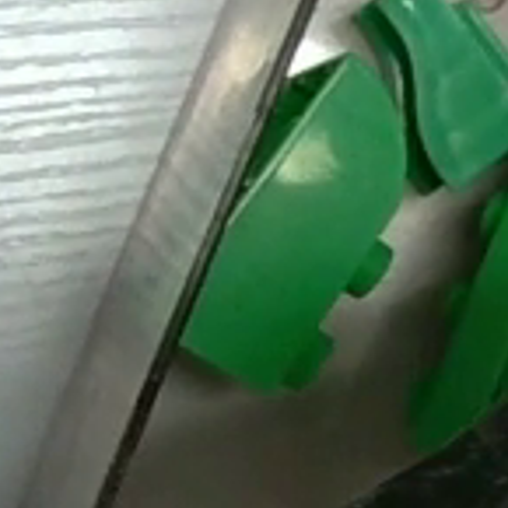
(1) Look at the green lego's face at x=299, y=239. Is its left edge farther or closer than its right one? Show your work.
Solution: Normal (right, down, forward): x=0.28, y=0.00, z=-0.96
Result: closer
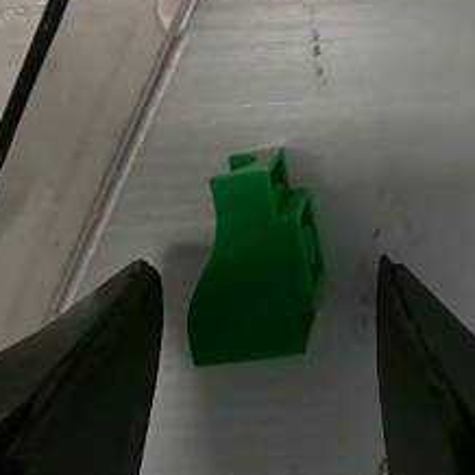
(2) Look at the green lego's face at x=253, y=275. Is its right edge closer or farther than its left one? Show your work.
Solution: Normal (right, down, forward): x=-0.17, y=0.22, z=-0.96
Result: closer
